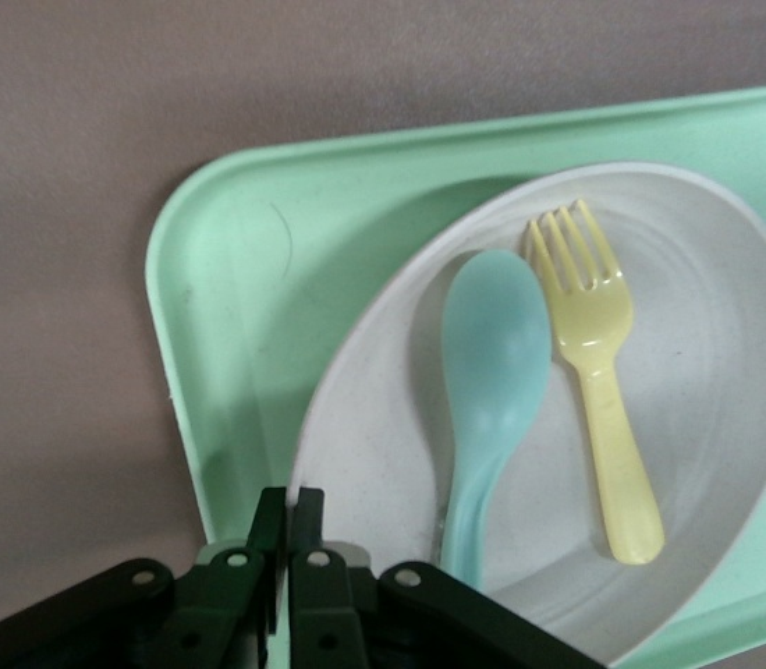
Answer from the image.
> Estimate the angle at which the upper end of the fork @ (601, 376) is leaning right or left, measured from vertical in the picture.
11° left
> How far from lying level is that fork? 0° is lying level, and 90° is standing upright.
1°
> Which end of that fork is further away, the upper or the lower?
the lower end
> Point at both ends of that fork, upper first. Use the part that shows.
(567, 204) and (636, 563)
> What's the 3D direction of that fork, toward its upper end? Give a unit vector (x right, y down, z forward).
(-0.32, -0.85, -0.42)
